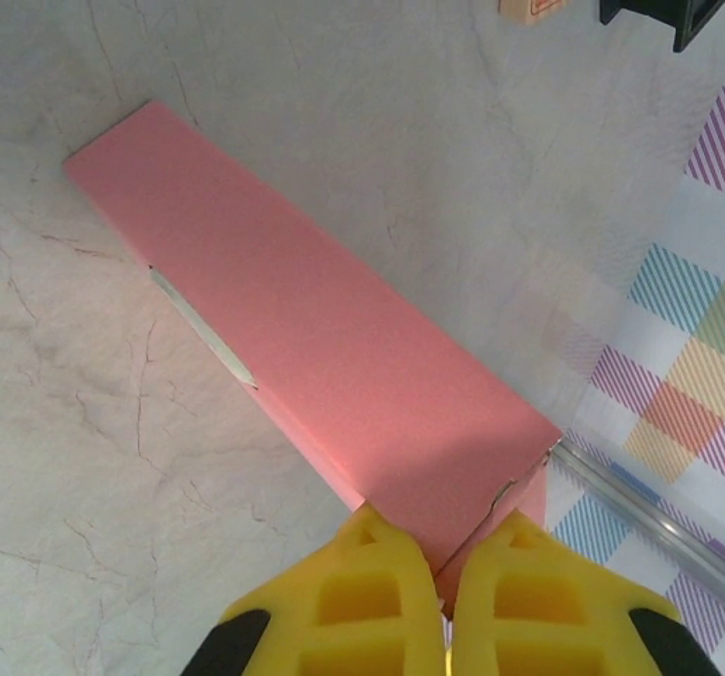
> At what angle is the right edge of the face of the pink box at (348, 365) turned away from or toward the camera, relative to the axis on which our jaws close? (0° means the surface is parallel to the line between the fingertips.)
toward the camera by 2°
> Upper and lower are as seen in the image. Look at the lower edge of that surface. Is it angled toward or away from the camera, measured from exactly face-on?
toward the camera
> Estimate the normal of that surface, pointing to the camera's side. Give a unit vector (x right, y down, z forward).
x=-0.16, y=-0.50, z=-0.85
